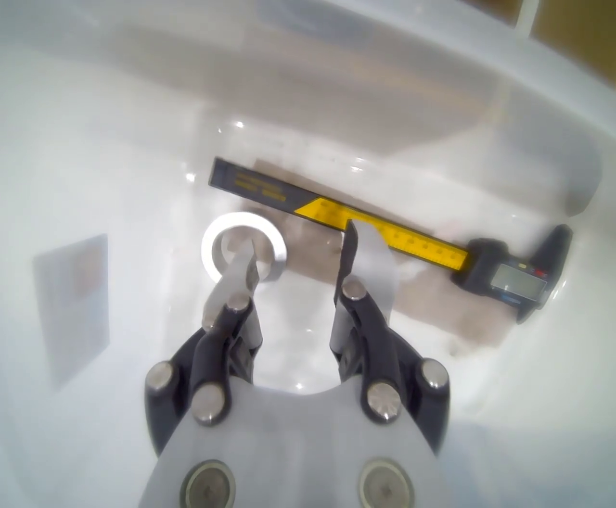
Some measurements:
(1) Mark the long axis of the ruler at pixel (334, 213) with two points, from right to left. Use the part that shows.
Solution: (465, 259) and (211, 171)
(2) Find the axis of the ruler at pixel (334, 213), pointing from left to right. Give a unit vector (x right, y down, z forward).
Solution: x=0.95, y=0.31, z=0.11
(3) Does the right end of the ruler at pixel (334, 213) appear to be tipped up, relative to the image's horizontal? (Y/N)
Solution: N
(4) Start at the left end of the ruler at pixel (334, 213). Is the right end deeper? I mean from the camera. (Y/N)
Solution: Y
